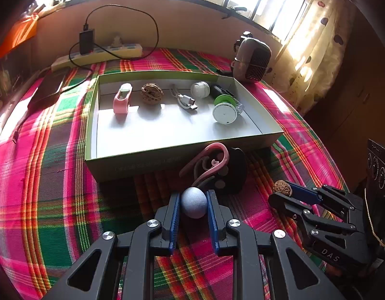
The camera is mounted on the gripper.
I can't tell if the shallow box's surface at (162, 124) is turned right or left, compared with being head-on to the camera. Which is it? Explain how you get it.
Normal (right, down, forward): (0.27, -0.59, -0.76)
Result: right
